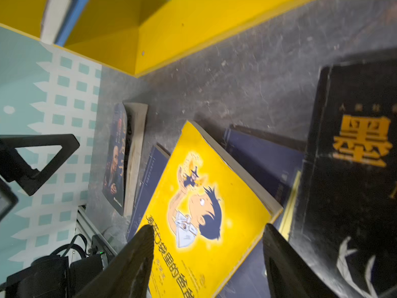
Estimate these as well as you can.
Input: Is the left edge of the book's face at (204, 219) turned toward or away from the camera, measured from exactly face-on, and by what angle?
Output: away from the camera by 47 degrees
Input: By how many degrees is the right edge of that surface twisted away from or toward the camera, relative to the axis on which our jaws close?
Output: toward the camera by 46 degrees
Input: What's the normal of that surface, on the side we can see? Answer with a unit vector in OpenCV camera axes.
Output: (-0.75, -0.08, -0.65)
